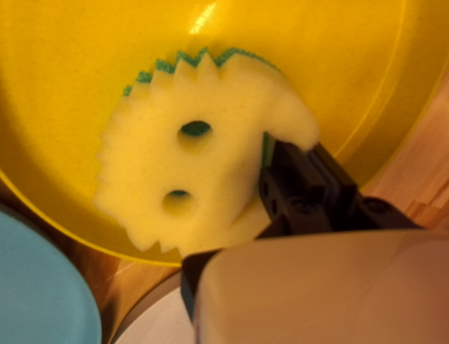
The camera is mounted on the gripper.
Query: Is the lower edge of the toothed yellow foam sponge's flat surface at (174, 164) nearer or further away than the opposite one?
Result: Further away
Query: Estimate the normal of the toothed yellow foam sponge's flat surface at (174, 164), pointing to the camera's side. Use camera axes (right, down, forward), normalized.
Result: x=0.19, y=0.45, z=-0.87
